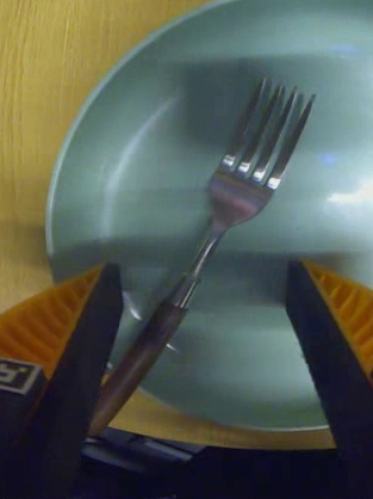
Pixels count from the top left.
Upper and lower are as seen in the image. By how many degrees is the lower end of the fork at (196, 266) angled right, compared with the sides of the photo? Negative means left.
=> -31
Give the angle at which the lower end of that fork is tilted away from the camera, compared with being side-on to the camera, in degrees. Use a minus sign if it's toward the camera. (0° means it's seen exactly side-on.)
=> 7
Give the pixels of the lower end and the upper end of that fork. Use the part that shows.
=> (87, 433) and (292, 87)
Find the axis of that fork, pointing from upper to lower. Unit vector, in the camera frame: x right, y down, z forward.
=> [-0.45, 0.89, 0.05]
